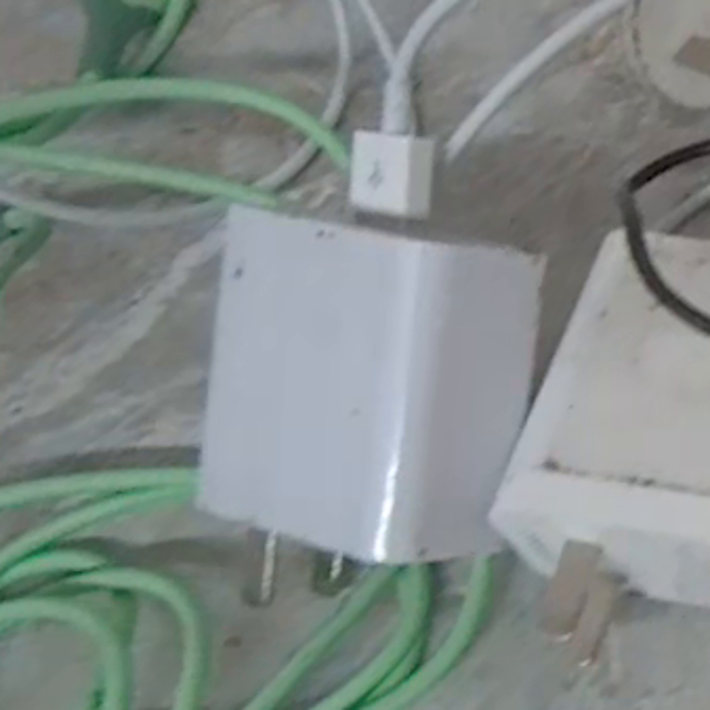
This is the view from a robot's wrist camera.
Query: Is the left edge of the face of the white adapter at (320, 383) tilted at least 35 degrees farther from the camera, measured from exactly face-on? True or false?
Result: True.
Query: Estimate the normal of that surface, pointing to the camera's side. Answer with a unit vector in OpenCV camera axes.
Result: x=-0.73, y=0.01, z=-0.69
